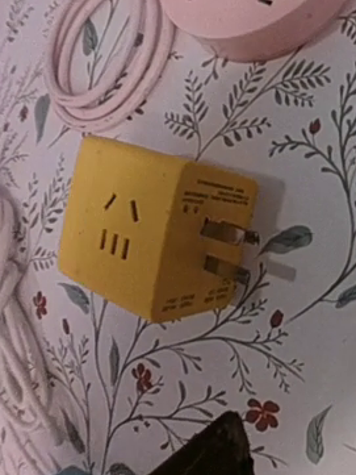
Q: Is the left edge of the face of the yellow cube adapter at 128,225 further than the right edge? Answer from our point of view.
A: Yep.
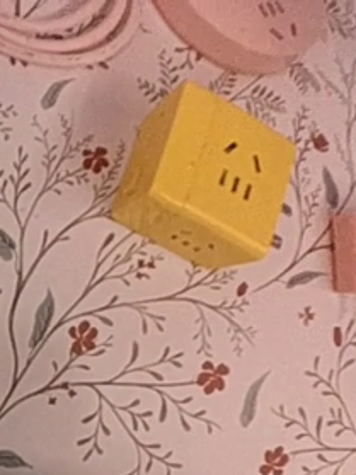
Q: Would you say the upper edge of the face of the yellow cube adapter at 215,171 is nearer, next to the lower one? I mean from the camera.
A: Nope.
